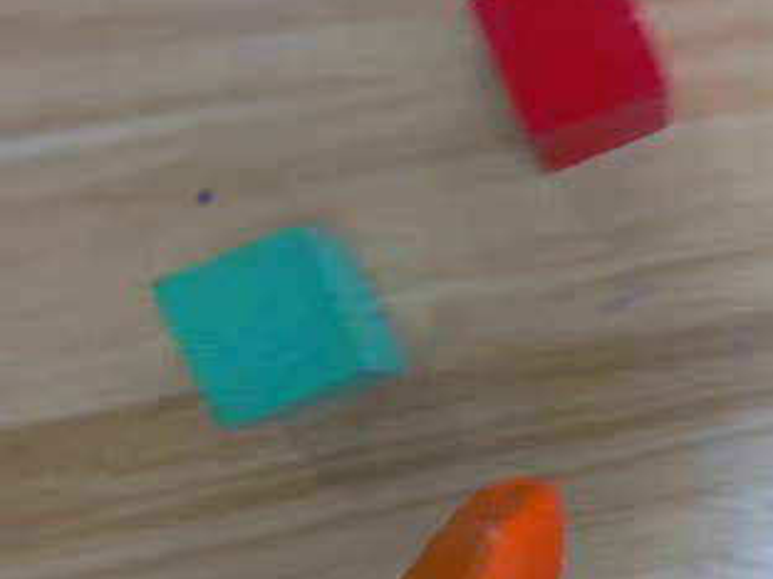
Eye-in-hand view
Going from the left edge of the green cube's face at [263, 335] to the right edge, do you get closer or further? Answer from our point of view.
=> Closer.
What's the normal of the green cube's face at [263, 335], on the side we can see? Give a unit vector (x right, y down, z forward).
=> [-0.25, -0.09, -0.96]
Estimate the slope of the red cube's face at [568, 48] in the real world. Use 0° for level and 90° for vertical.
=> 2 degrees.
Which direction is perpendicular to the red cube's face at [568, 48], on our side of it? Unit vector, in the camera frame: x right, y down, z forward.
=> [-0.26, -0.04, -0.96]
